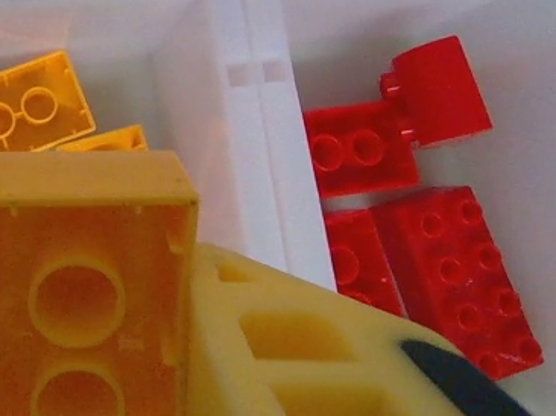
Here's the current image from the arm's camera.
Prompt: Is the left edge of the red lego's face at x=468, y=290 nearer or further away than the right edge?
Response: Nearer.

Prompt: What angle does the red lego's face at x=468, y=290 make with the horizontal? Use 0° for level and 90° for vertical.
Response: 3 degrees.

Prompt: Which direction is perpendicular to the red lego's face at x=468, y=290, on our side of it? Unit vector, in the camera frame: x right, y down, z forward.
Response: [0.33, -0.01, -0.94]

